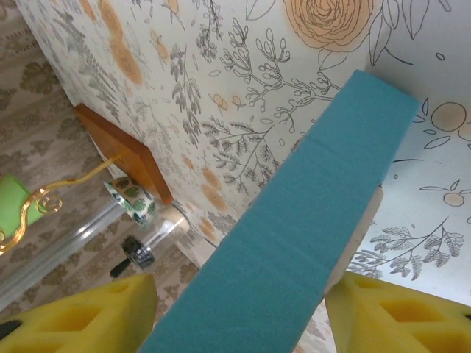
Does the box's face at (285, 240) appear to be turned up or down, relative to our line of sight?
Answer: up
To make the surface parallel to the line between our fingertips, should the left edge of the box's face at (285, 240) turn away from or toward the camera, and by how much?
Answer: turn it 3 deg away from the camera
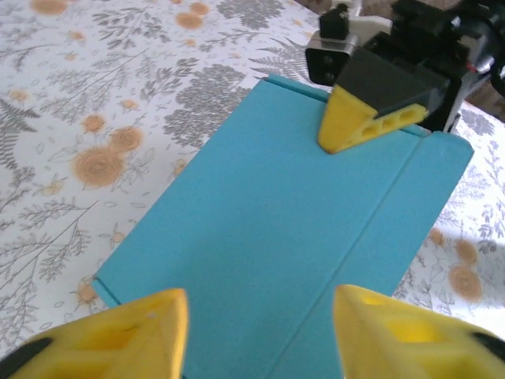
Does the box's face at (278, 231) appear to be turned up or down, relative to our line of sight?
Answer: up
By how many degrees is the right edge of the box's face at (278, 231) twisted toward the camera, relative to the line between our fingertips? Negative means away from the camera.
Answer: 11
